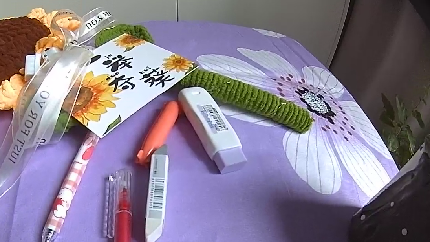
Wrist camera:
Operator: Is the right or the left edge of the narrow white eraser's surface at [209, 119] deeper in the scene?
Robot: right
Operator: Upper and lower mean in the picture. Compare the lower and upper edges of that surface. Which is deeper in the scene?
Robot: upper
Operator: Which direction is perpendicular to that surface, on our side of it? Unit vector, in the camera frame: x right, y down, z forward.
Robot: (0.22, -0.68, -0.70)
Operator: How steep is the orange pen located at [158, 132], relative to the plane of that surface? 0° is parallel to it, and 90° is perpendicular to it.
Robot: 2 degrees
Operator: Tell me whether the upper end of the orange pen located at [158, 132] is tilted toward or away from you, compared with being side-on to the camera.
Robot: away
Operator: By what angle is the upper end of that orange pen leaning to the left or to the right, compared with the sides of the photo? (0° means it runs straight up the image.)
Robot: 32 degrees right
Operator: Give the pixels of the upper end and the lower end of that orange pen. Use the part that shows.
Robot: [178, 101] and [139, 164]
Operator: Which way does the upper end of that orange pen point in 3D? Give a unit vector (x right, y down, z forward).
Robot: (0.28, -0.62, 0.73)
